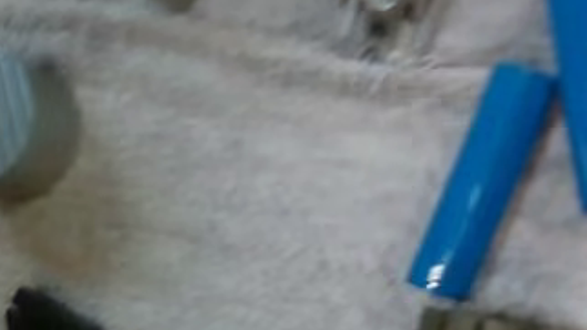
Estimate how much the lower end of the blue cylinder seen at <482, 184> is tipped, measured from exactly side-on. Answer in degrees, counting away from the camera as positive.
-6
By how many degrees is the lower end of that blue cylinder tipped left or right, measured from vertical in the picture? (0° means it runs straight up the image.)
left by 23 degrees
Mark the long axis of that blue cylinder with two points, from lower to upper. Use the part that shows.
<435, 294> and <531, 67>
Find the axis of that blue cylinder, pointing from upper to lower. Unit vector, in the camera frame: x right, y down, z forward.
[-0.34, 0.94, -0.06]
